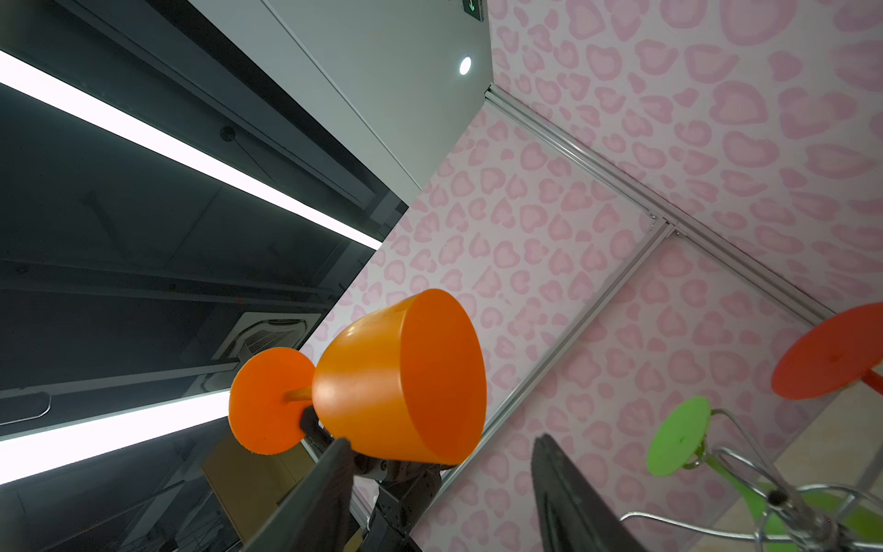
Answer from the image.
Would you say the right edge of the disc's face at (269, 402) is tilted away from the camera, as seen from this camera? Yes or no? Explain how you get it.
Normal (right, down, forward): x=0.63, y=-0.18, z=-0.76
Result: Yes
